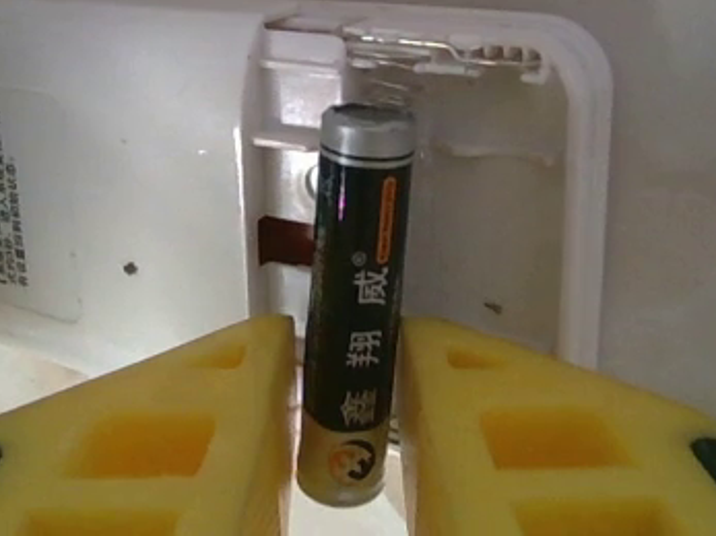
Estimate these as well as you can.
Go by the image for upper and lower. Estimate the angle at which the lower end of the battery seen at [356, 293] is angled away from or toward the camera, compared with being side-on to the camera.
30 deg away from the camera.
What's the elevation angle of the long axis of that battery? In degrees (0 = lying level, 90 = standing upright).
1 deg.
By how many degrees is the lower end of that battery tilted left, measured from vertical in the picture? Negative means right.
6
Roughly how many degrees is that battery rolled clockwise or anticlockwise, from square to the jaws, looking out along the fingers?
5 deg clockwise.
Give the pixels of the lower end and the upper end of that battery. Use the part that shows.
[335, 506] and [374, 105]
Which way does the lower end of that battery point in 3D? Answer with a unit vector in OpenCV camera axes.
(-0.09, 0.89, 0.46)
